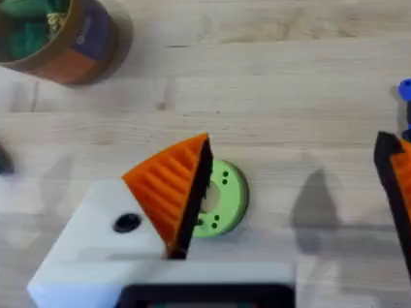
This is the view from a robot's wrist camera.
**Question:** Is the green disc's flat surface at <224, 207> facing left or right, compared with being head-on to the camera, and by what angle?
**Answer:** Left by 22 degrees.

